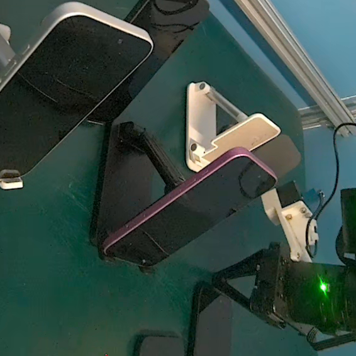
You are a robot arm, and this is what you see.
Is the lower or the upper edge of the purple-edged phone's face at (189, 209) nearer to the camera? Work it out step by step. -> Normal (right, down, forward): (0.23, 0.79, -0.57)
Result: The upper edge.
